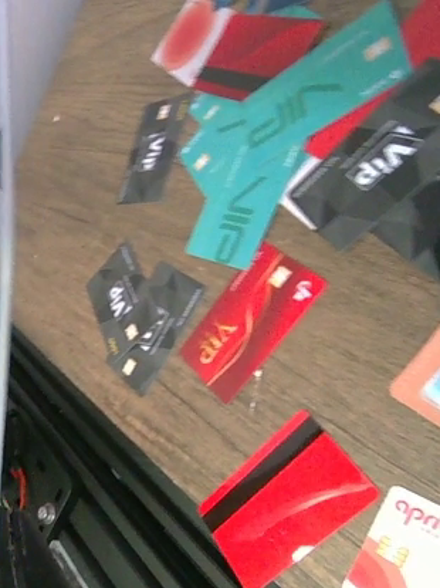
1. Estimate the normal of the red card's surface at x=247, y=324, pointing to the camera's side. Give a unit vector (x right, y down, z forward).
[-0.62, -0.28, -0.73]
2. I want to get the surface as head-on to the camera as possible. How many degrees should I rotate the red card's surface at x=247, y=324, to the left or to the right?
turn it 37° right
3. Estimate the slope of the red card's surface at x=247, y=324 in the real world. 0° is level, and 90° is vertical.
0°
